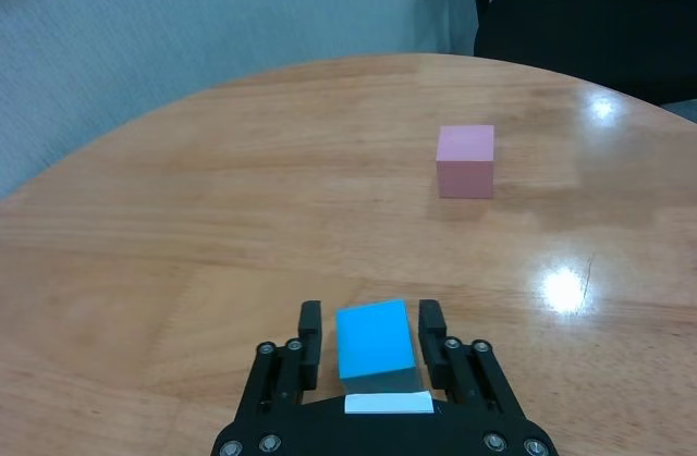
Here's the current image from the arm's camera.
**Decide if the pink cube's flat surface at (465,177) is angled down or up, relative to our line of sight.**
down

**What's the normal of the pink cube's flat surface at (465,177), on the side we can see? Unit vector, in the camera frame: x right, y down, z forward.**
x=-0.21, y=0.79, z=-0.58

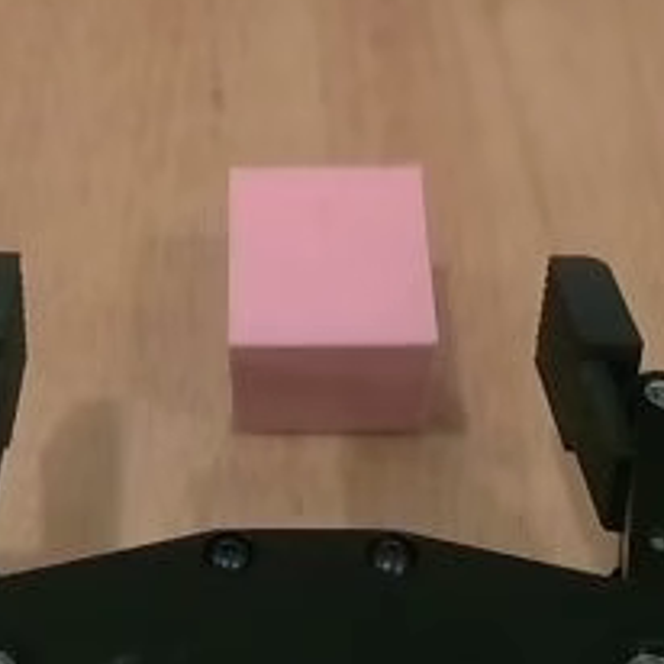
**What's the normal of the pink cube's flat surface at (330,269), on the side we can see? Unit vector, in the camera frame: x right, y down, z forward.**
x=0.03, y=-0.45, z=-0.89

